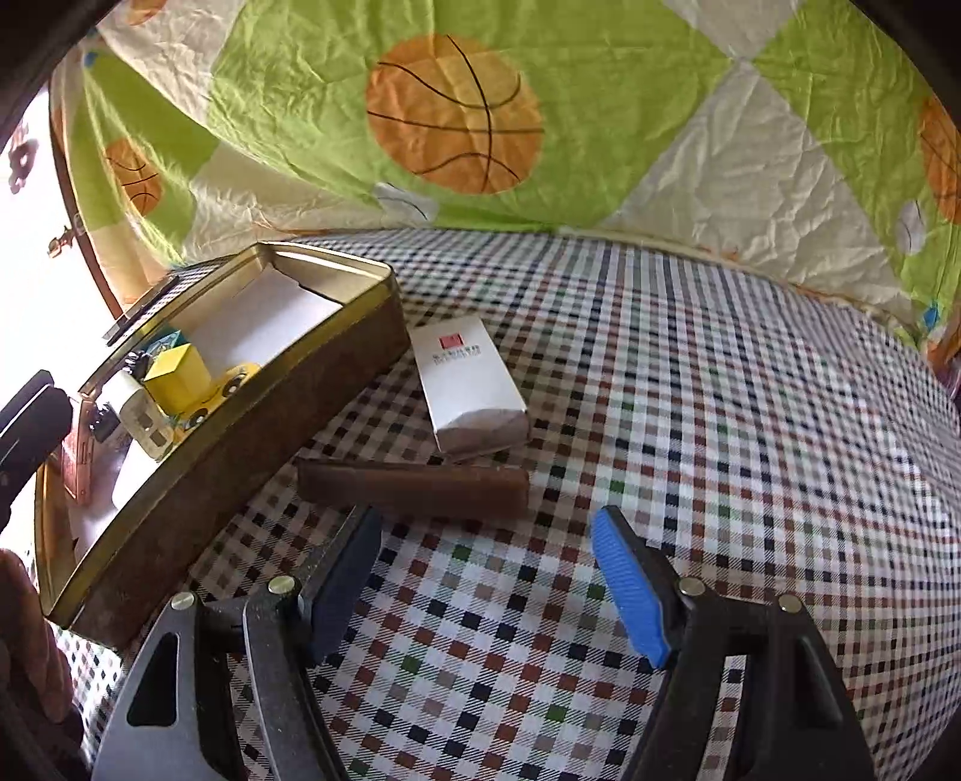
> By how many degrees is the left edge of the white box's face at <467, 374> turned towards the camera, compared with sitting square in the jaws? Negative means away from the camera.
-3
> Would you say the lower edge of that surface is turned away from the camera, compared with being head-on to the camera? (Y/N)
N
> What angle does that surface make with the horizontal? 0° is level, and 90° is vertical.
1 deg
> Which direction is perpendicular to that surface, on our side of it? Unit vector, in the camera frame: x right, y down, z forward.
[-0.06, -0.71, -0.70]
